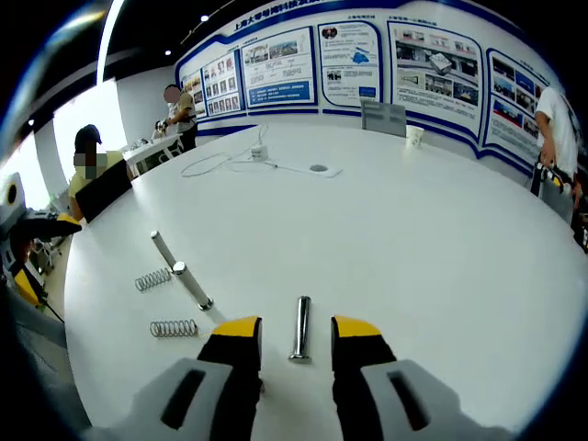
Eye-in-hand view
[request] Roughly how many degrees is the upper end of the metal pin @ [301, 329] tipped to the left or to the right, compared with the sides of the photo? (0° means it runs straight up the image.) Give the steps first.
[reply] Ends: upper [305, 296]; lower [298, 362]
Result: right by 6 degrees
